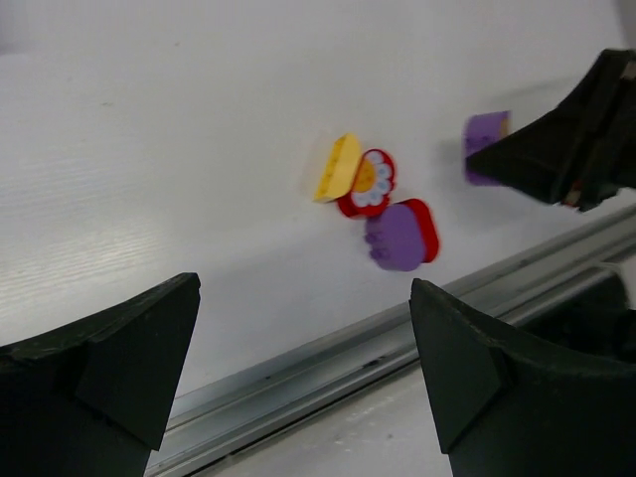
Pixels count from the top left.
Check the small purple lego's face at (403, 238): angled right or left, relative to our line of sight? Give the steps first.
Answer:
Normal (right, down, forward): (0.34, -0.08, -0.94)
Result: right
